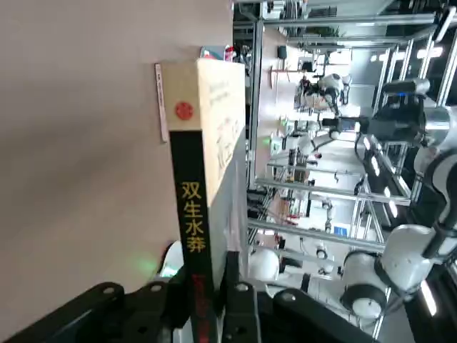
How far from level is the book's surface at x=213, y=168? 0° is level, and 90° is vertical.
9 deg.
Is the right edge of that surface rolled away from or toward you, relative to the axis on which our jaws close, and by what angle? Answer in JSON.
{"direction": "away", "degrees": 81}
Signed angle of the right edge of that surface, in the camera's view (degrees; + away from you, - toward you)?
76
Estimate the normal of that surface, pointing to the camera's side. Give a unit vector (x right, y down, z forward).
[0.98, 0.03, -0.18]
